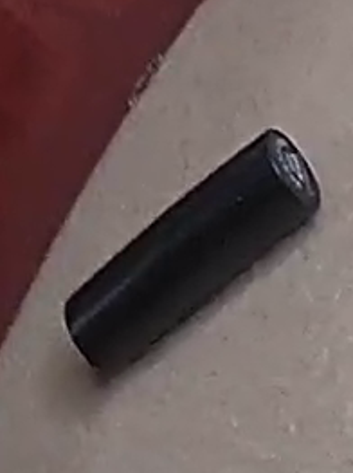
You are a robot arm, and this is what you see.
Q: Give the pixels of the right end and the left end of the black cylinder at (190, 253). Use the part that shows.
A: (305, 160) and (80, 353)
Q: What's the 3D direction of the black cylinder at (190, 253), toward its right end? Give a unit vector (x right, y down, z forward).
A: x=0.72, y=-0.55, z=-0.42
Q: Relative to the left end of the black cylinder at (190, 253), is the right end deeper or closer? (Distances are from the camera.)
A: closer
